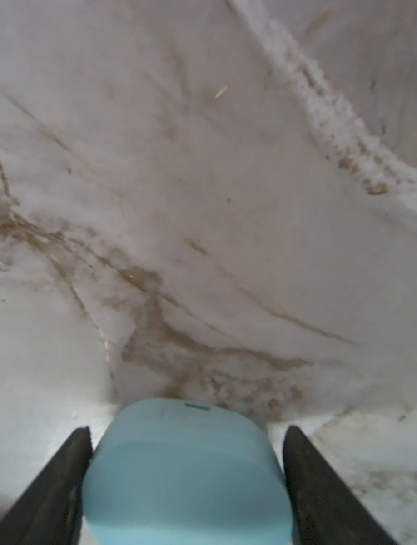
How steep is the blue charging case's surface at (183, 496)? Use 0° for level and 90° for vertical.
11 deg
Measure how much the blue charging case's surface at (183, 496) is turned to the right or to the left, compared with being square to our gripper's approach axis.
Left by 1 deg
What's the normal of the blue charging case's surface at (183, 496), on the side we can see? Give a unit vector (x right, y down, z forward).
(0.07, 0.01, -1.00)
